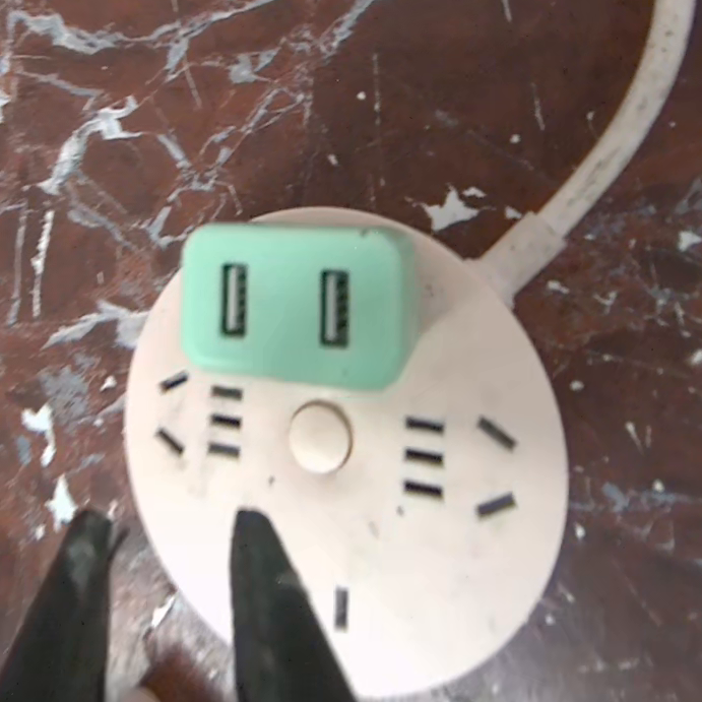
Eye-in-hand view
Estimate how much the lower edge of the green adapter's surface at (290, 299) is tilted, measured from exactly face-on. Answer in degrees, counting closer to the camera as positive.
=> -4
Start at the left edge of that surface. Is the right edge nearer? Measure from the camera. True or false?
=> true
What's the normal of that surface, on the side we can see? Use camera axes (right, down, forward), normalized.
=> (-0.14, 0.14, -0.98)
